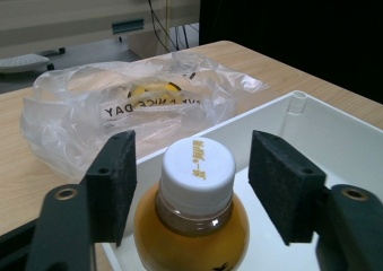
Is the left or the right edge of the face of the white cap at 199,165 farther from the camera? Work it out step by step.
Normal (right, down, forward): x=0.11, y=-0.76, z=-0.64
Result: The right edge

